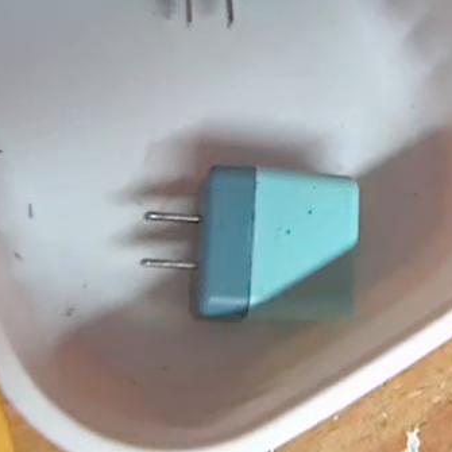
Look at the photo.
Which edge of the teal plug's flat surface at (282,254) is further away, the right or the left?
right
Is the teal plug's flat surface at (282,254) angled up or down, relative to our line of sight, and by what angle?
up by 9 degrees
